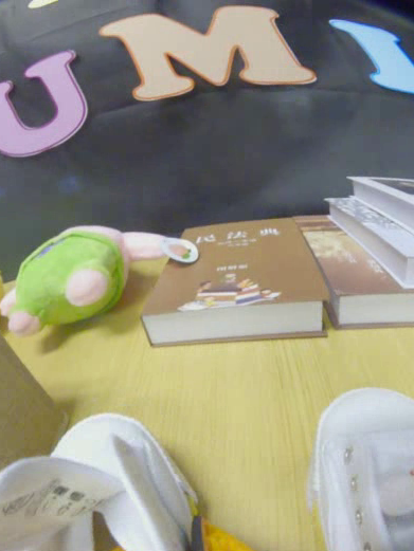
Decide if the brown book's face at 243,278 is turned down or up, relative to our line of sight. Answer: up
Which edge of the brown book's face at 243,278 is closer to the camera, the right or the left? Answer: the right edge
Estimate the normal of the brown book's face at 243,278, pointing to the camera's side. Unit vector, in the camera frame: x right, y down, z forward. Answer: x=-0.20, y=-0.88, z=-0.42
